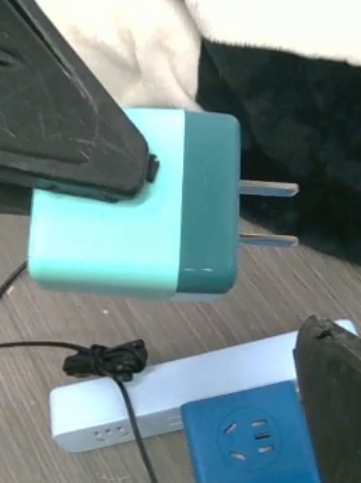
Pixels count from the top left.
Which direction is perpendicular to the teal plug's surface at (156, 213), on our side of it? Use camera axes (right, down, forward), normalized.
(0.11, -0.23, -0.97)
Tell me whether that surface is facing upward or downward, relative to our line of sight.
up
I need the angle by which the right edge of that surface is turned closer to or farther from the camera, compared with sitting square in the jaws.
2° farther
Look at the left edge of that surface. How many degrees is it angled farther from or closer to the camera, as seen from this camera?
4° closer
